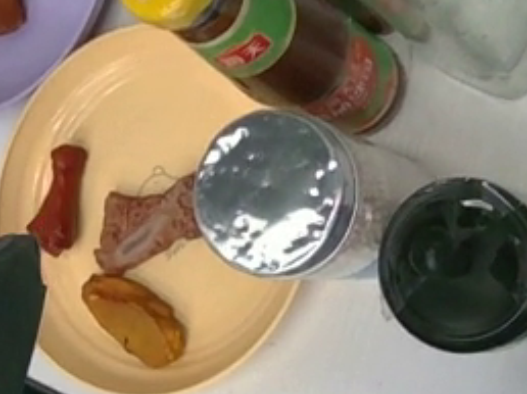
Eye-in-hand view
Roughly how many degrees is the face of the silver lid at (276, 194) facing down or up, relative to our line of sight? Up by 3°.
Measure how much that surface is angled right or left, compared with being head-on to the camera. Left by 24°.
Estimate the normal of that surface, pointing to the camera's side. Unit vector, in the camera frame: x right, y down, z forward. [-0.42, -0.05, -0.91]
